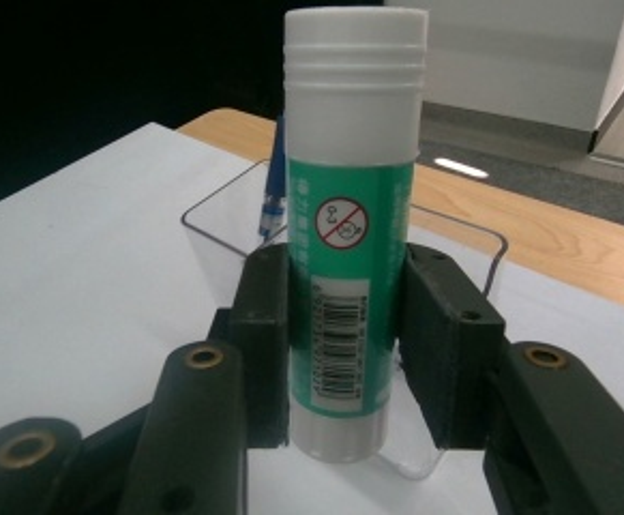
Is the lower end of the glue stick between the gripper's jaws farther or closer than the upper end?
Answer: farther
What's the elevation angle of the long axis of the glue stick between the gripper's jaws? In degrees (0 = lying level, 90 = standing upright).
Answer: 68 degrees
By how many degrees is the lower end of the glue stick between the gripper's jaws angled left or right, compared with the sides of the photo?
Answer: left by 2 degrees
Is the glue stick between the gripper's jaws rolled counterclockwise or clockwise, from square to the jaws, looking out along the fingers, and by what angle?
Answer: 0 degrees
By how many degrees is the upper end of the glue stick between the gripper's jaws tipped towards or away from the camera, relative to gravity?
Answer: away by 20 degrees
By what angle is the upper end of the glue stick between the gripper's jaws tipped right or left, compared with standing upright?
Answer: right by 9 degrees
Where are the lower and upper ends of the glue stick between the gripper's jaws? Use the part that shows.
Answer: (x=334, y=460) and (x=352, y=7)
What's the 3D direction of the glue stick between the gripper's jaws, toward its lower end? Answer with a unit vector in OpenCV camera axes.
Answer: x=-0.01, y=0.93, z=0.37
